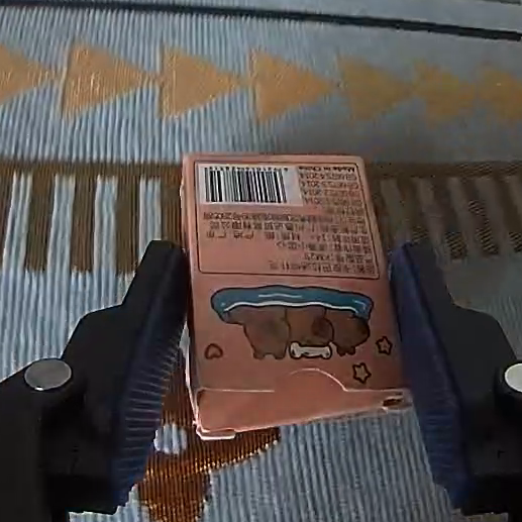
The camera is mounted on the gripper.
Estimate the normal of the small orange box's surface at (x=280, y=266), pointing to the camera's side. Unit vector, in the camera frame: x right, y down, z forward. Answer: [0.16, -0.54, -0.83]
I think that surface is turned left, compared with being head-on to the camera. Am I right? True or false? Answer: false
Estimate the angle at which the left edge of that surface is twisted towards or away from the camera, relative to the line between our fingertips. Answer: towards the camera by 10°
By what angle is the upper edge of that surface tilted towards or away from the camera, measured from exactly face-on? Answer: away from the camera by 33°
